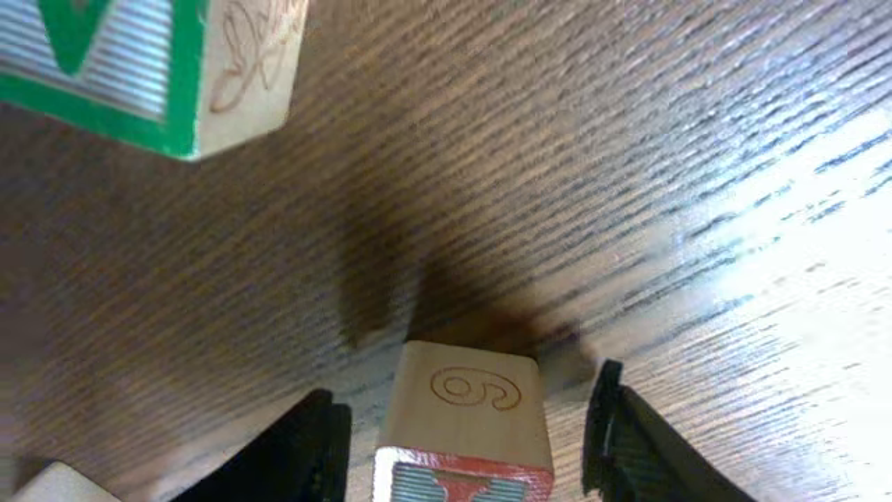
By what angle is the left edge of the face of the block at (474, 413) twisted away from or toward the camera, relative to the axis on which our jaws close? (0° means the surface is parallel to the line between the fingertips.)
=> toward by 7 deg
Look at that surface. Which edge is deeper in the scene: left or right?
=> right
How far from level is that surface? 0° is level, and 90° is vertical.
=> 89 deg
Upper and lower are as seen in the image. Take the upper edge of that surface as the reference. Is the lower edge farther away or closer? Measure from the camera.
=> closer
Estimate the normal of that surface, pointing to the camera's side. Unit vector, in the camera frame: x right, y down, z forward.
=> [0.12, -0.90, -0.43]
